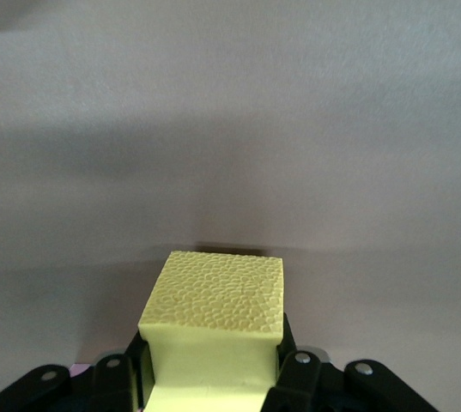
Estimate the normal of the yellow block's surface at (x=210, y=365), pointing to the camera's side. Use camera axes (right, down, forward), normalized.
[-0.11, 0.29, -0.95]
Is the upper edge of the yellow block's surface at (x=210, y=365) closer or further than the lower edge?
closer
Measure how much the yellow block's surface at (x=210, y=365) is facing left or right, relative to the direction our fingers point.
left by 6°
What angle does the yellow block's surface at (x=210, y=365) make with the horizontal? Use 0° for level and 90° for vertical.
0°
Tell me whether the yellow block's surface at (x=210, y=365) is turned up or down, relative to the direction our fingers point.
down
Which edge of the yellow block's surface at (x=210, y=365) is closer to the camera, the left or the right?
right
